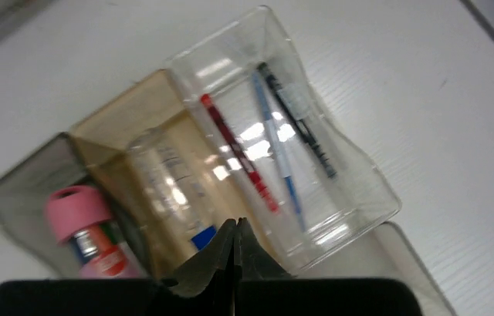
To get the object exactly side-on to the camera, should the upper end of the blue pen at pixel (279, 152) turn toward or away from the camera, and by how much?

Turn it 9 degrees toward the camera

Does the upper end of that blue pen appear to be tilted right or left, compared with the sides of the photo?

Left

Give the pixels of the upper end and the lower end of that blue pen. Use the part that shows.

(252, 71) and (305, 231)

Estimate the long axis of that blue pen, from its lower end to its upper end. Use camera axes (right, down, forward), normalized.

x=-0.30, y=-0.94, z=0.17

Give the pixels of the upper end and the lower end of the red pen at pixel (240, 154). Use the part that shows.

(202, 95) and (277, 212)

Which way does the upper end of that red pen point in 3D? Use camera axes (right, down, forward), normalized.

x=-0.53, y=-0.83, z=0.19

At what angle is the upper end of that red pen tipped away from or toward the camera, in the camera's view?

13 degrees away from the camera

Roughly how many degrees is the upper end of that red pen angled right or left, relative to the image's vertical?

33 degrees left

